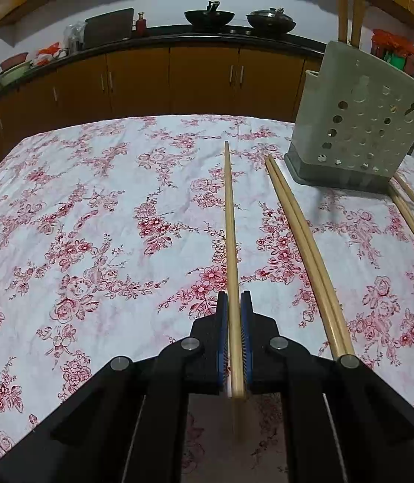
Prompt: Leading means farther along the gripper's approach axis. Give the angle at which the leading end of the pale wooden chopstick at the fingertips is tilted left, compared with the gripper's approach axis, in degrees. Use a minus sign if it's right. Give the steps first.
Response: Ends: upper (x=226, y=141); lower (x=238, y=399)
Axis, lower to upper (right, down, forward): (0.03, -0.76, 0.65)
Fingers: (0.10, -0.27, 0.96)
Result: 3

